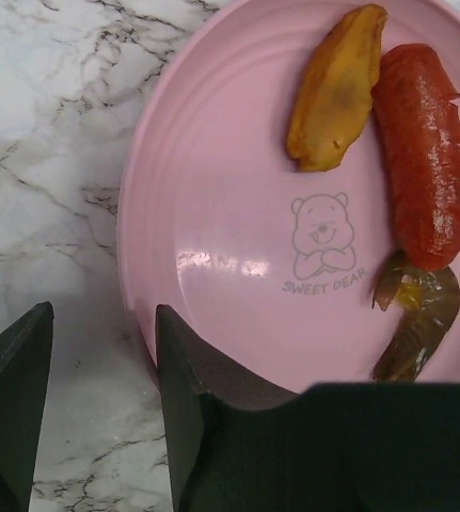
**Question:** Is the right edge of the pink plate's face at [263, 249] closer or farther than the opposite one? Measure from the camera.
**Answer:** farther

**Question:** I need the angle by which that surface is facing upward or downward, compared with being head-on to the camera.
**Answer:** downward by 3°

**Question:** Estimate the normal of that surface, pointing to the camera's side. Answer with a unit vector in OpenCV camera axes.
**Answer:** x=0.49, y=0.06, z=-0.87

